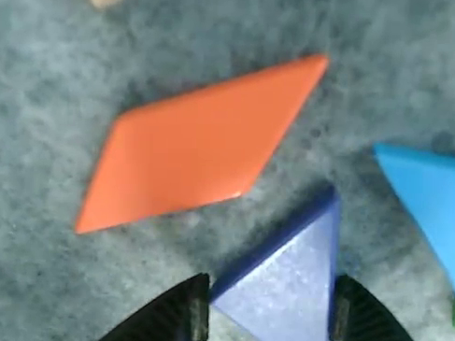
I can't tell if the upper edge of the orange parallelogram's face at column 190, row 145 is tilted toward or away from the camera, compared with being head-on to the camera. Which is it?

Toward the camera

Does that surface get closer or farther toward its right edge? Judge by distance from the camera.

Closer

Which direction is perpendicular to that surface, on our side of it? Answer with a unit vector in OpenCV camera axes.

(-0.13, 0.41, -0.90)

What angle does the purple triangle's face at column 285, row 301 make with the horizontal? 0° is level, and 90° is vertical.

1 degree

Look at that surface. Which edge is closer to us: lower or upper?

The upper edge

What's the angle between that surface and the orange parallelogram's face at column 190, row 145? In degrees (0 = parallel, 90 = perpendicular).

3 degrees

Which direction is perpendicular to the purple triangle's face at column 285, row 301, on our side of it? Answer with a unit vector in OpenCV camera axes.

(-0.15, 0.37, -0.92)

